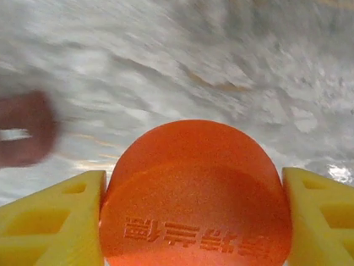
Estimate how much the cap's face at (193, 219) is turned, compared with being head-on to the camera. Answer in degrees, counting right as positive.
-1
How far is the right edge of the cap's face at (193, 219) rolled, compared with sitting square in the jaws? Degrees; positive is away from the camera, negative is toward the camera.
-2
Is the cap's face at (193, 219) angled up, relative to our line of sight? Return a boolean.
false
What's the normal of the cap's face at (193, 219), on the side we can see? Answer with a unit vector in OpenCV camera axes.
[-0.06, 0.51, -0.86]
